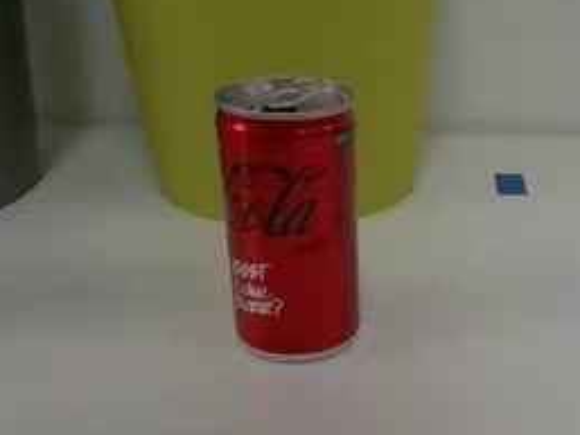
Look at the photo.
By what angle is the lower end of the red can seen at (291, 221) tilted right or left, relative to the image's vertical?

3 degrees right

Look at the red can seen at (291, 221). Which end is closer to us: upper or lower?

upper

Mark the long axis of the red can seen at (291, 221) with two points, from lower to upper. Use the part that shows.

(298, 359) and (283, 77)

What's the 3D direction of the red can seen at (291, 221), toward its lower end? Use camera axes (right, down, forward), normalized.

(0.03, 0.92, 0.40)

